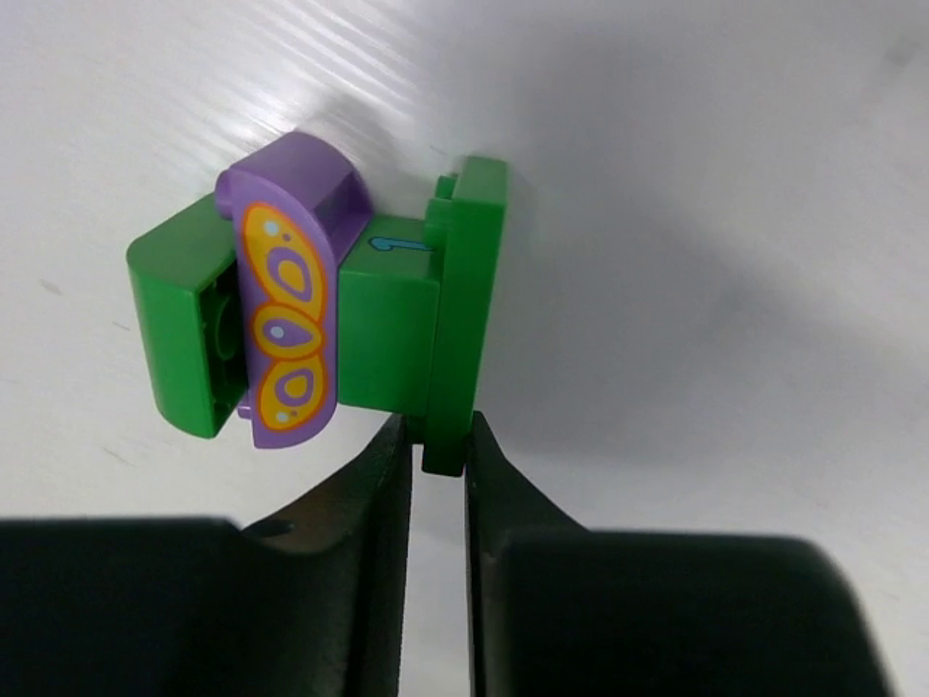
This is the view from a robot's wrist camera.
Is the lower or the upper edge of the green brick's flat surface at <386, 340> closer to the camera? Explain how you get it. Normal (right, down, forward): [-0.06, 0.52, -0.85]
Result: upper
